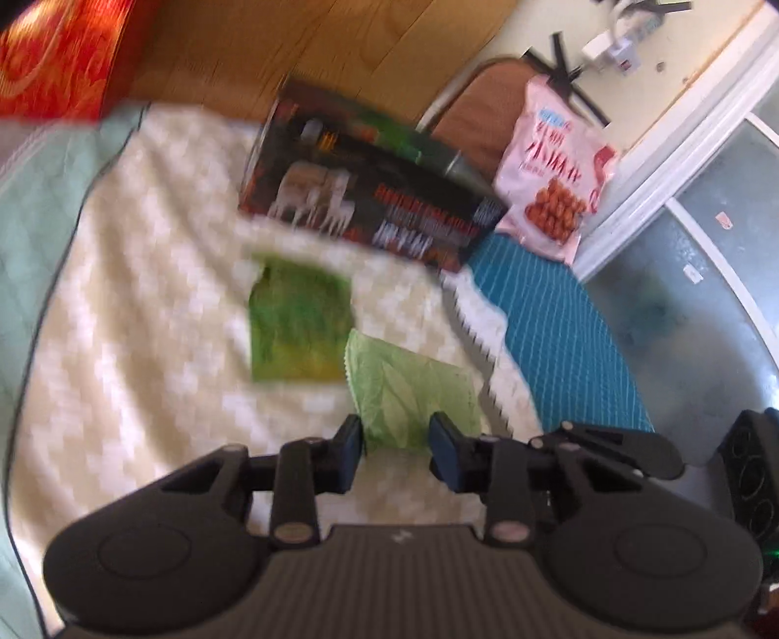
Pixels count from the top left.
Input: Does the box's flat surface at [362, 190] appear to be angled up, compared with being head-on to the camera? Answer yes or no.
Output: No.
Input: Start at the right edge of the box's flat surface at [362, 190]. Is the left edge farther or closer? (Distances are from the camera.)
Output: Closer.
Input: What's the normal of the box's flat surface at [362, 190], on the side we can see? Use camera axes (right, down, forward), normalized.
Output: (0.25, 0.73, -0.63)
